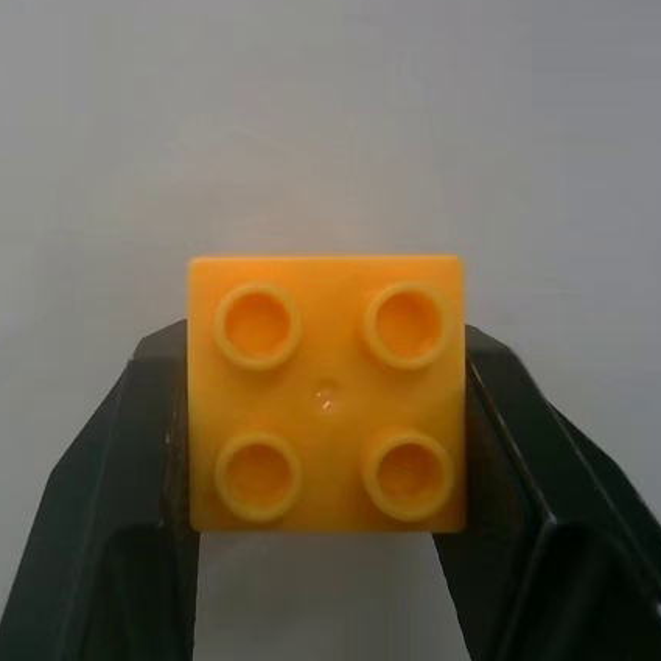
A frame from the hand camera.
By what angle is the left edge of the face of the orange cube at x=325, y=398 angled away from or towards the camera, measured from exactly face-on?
Towards the camera by 6°.
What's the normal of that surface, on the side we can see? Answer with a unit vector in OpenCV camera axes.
[0.11, 0.02, -0.99]
